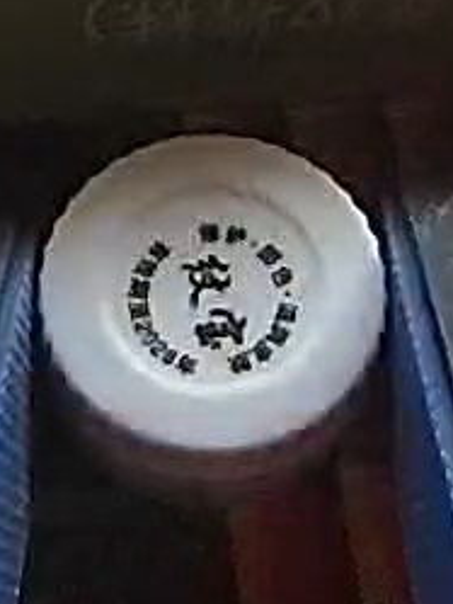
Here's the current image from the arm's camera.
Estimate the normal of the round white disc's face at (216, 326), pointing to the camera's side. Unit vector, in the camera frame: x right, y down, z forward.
(-0.01, -0.34, -0.94)
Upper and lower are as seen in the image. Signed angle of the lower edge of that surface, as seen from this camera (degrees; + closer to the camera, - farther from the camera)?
19
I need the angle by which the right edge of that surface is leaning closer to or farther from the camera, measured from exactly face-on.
1 degree closer
